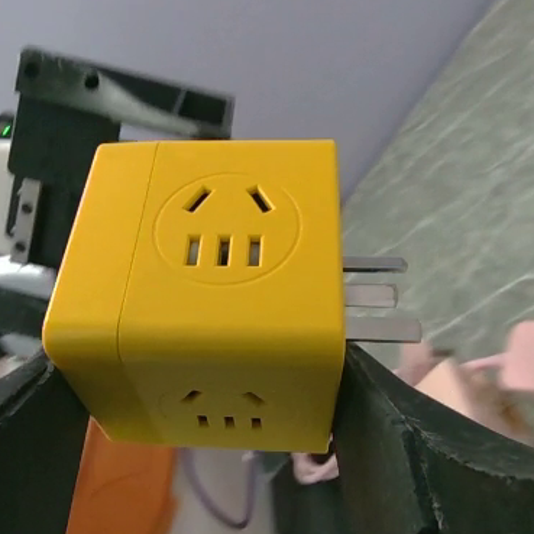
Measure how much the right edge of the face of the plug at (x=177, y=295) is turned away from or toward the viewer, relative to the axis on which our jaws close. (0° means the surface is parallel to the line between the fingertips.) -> 3 degrees toward the viewer
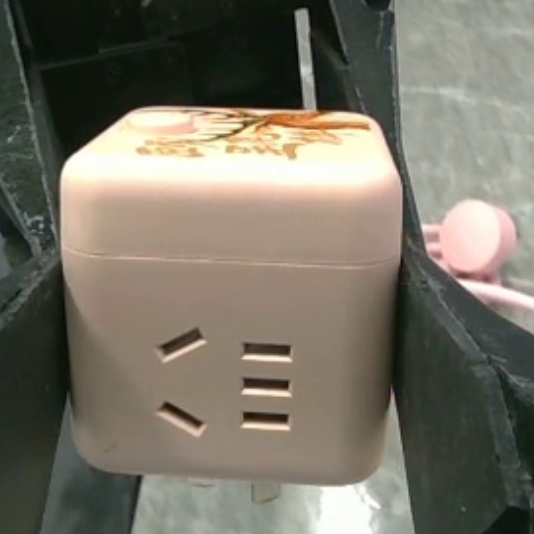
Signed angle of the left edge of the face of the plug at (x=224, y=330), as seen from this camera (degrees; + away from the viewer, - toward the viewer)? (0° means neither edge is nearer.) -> 8
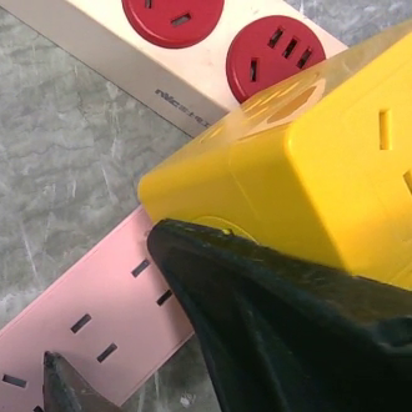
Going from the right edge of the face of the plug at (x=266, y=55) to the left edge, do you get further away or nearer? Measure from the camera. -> nearer
